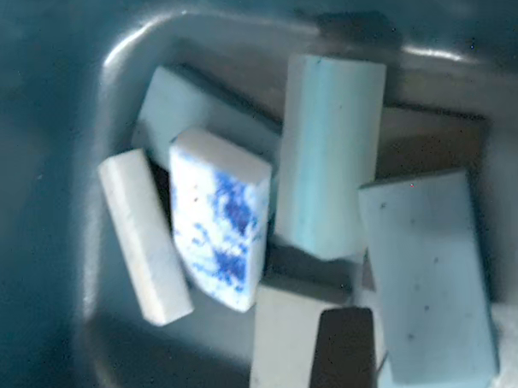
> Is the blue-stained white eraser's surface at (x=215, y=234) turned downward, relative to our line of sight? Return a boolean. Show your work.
Normal (right, down, forward): [-0.55, 0.55, -0.63]
Result: true
